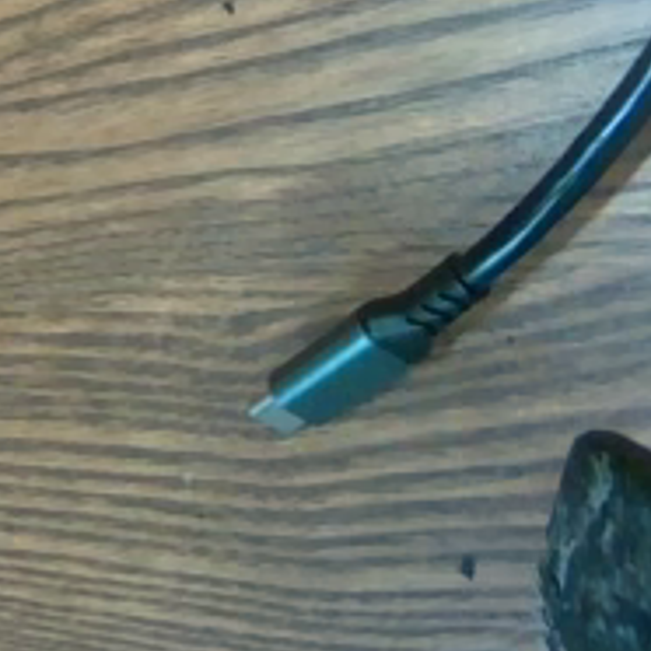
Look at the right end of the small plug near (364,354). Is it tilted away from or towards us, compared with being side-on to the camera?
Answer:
Towards
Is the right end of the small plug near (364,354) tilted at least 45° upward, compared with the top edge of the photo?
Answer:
No
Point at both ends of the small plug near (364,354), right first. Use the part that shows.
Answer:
(472,280) and (258,426)
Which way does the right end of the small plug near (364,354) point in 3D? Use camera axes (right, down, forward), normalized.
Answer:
[0.69, -0.51, -0.51]
